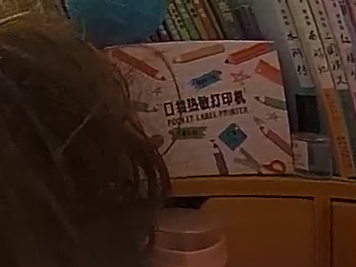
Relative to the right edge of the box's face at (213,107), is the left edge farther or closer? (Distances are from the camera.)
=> Closer
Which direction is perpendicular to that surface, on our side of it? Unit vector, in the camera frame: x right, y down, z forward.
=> (0.18, 0.01, -0.98)
